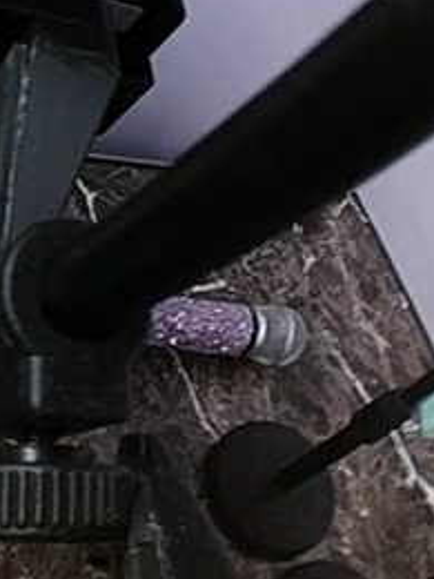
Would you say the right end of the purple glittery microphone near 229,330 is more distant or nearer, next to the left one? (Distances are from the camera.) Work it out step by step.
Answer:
Ends: right 307,341; left 151,317
Axis, left to right (right, down, forward): [0.89, 0.17, 0.43]
Result: More distant.
